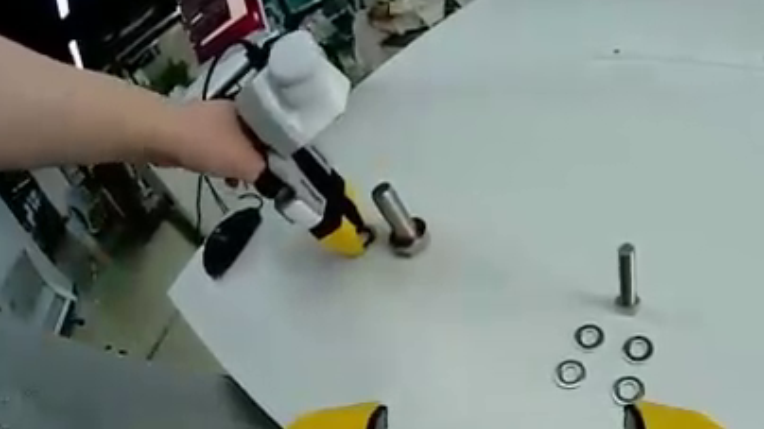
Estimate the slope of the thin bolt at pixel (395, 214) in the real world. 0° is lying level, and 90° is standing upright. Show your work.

Ends: upper (378, 186); lower (413, 241)
Axis, lower to upper (right, down, forward): x=-0.48, y=-0.71, z=-0.52
Up: x=-0.45, y=-0.69, z=-0.56
Result: 87°

